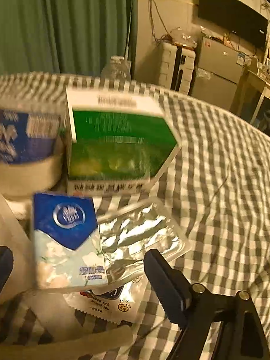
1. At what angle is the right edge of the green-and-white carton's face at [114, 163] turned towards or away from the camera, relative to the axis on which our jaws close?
6 deg away from the camera
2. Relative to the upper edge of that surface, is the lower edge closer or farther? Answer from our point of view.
Farther
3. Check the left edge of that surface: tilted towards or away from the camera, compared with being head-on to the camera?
Towards the camera
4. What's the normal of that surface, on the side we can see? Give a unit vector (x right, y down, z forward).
(0.27, 0.81, -0.52)
